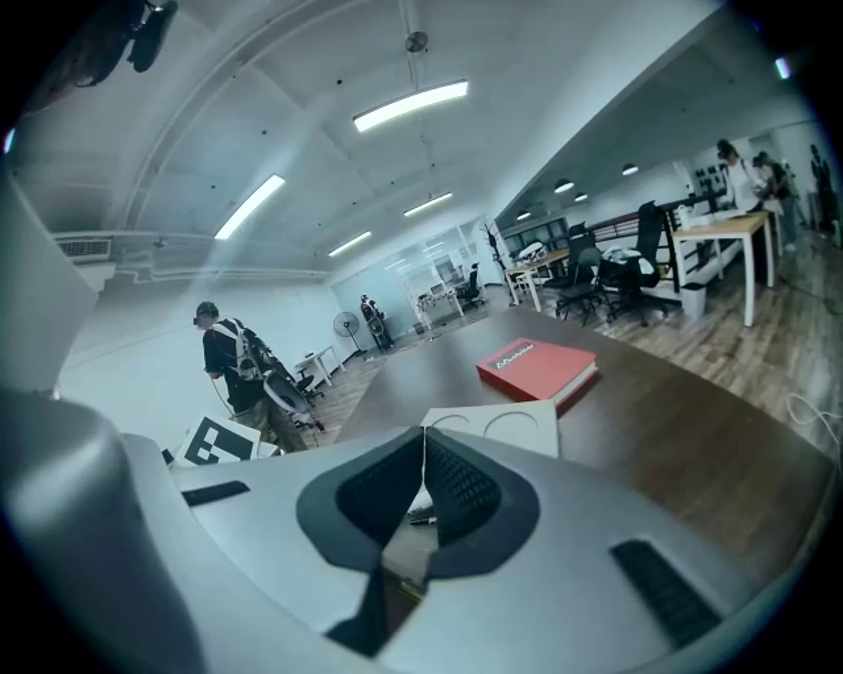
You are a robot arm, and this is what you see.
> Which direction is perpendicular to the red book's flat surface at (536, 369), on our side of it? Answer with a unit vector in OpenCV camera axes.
[-0.39, -0.90, -0.22]
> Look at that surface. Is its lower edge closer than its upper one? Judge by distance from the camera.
Yes
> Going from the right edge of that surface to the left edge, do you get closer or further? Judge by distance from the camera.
Further
